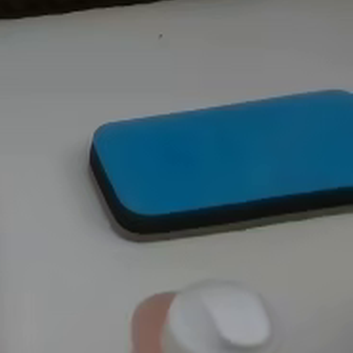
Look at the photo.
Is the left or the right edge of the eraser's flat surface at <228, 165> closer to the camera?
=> the left edge
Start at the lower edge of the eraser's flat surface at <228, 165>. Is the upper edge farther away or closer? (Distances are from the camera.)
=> farther away
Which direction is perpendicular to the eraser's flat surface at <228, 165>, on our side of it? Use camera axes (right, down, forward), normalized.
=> x=0.21, y=-0.66, z=-0.72
